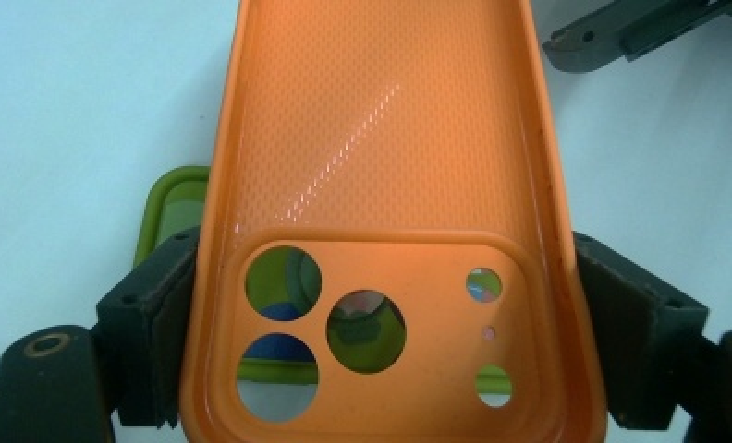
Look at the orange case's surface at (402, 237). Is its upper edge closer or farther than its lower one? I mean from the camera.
Farther
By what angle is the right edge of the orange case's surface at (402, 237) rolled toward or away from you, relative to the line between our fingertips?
Toward me by 1 degree
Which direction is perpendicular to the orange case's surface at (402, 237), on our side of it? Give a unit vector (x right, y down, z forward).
x=0.05, y=-0.35, z=-0.94
